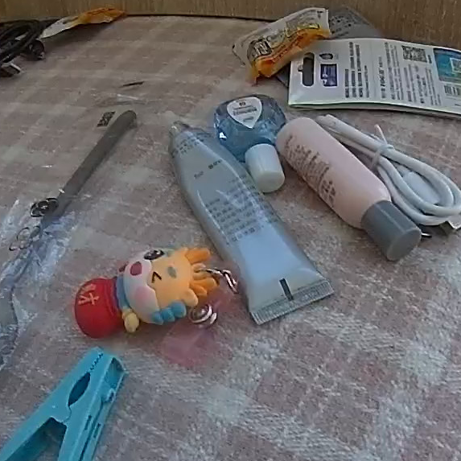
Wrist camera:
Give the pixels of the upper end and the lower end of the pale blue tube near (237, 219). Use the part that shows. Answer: (177, 124) and (297, 316)
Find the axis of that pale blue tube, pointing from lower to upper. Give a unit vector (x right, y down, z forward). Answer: x=-0.40, y=-0.68, z=0.61
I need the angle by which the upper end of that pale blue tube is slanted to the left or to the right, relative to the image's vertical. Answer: left by 32°
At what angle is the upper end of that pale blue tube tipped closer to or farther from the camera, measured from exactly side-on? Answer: farther by 41°
